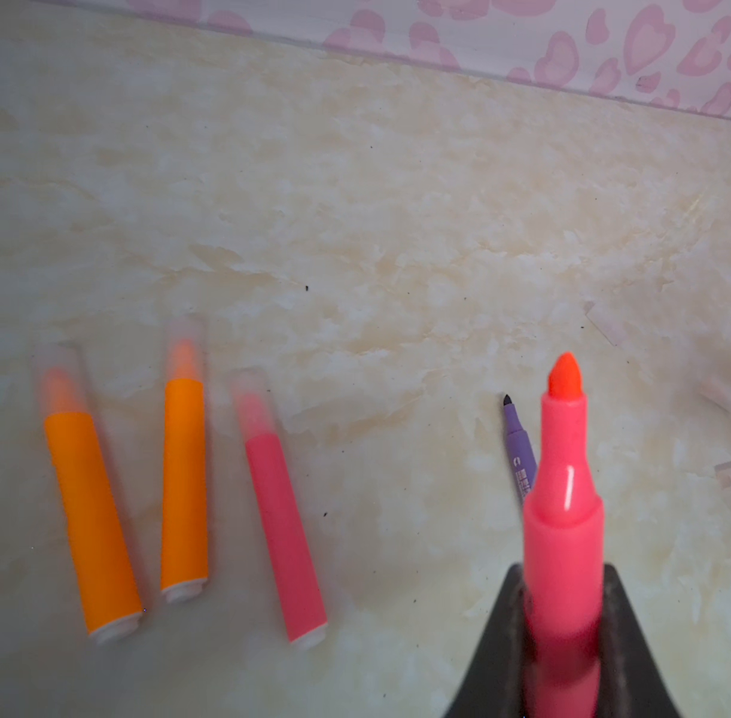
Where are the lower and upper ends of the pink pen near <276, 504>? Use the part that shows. <311, 646> and <244, 369>
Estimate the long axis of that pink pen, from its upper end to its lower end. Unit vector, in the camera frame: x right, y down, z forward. (0.28, 0.82, -0.51)
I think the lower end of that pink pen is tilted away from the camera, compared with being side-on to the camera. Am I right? Nope
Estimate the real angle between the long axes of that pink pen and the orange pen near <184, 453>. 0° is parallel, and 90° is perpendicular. 8°
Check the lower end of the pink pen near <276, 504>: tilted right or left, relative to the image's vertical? Right
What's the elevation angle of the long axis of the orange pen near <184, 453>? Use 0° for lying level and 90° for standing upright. 2°
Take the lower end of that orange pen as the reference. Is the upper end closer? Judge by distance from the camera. Nope
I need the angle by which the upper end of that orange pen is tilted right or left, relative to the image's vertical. Right by 1°
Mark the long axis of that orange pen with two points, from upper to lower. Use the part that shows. <187, 316> and <182, 600>
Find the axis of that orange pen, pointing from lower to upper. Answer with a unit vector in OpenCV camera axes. (-0.14, -0.85, 0.50)
